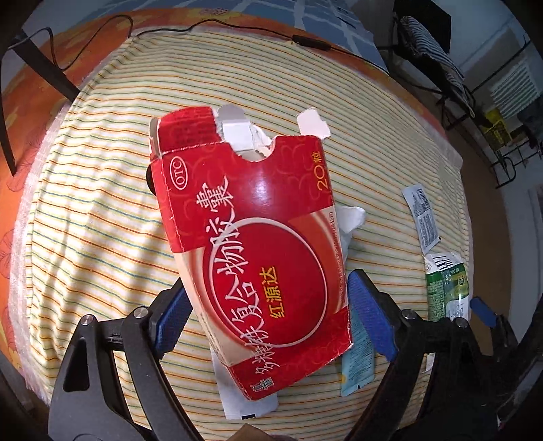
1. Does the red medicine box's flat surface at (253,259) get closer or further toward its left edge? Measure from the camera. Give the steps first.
Normal (right, down, forward): x=0.42, y=0.01, z=-0.91
Result: closer
